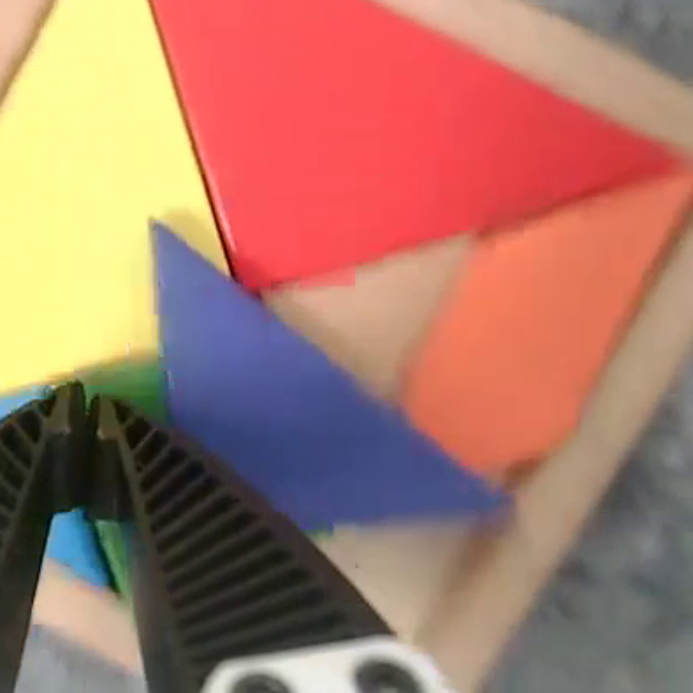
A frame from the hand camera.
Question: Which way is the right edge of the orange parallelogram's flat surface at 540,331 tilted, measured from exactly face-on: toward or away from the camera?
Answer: Away

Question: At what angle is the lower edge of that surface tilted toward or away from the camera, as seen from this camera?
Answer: 7° away

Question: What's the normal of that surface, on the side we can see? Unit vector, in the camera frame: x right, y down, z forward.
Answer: (0.21, 0.14, -0.97)

